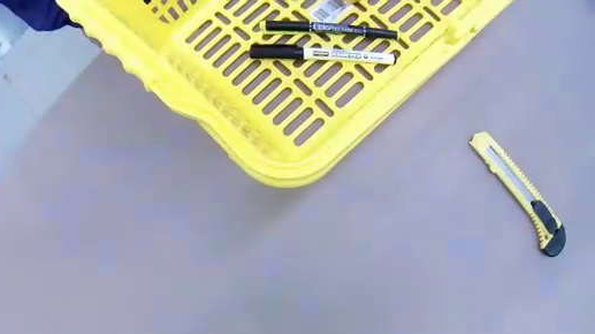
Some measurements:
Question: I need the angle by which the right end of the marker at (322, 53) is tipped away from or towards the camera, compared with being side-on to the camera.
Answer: 6° away from the camera.

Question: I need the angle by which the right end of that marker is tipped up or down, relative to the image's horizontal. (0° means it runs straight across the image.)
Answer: 3° down.

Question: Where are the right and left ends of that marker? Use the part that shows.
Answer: (395, 60) and (250, 51)

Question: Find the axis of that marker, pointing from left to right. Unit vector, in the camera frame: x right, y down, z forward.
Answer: x=1.00, y=0.03, z=0.05

